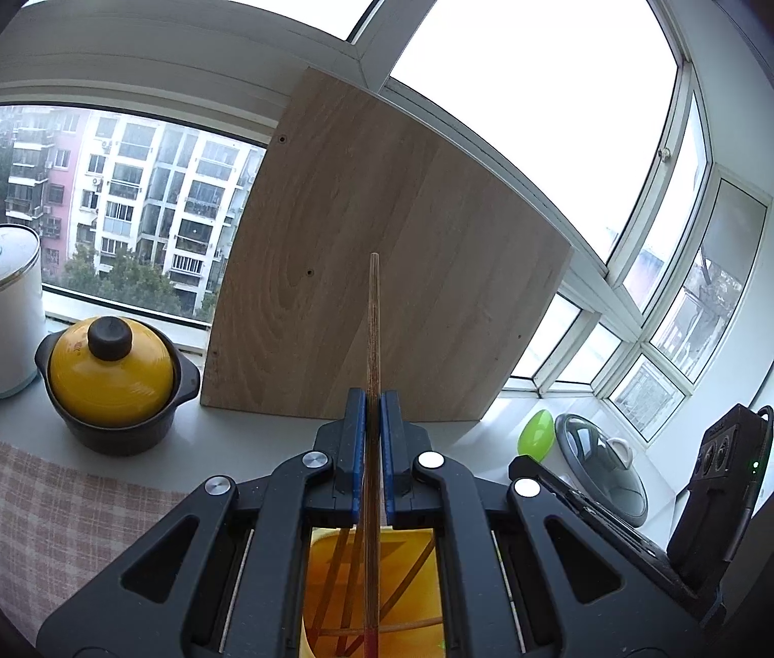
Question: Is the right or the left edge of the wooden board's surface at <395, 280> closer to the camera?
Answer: the left edge

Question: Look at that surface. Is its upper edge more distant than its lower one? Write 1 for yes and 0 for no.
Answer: 0

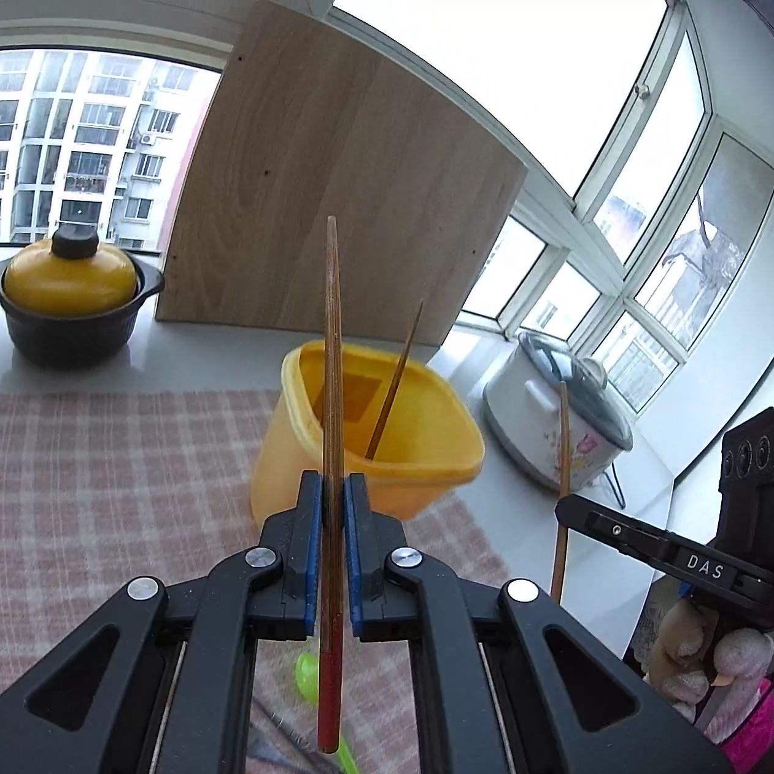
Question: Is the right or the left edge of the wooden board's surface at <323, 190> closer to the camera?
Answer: the left edge

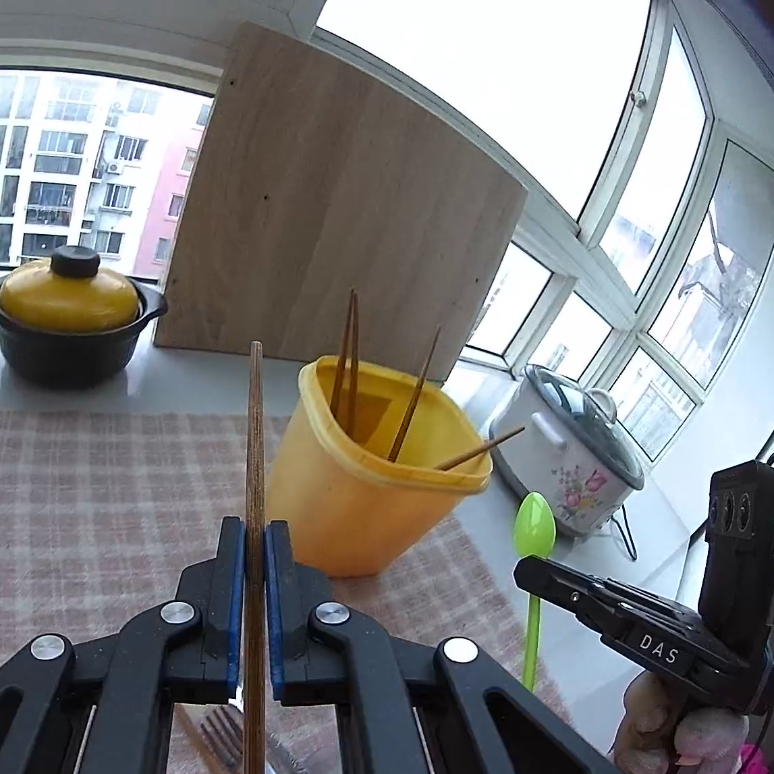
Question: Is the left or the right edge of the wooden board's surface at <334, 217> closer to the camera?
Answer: the left edge

